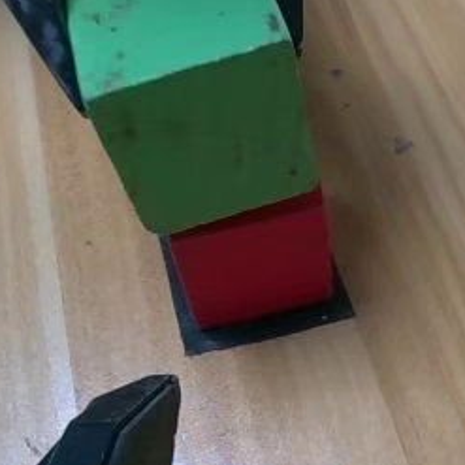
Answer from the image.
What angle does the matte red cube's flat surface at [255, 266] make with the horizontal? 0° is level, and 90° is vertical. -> 89 degrees
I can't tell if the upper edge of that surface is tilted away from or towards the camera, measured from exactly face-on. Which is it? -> towards
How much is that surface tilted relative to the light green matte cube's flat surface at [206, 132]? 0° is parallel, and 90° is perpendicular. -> 2 degrees
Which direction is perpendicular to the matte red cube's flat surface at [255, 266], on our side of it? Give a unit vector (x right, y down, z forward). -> (0.18, 0.73, -0.66)
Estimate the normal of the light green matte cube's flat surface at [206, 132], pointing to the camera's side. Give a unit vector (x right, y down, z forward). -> (0.18, 0.70, -0.69)
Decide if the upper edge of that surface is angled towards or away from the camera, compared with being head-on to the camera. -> towards
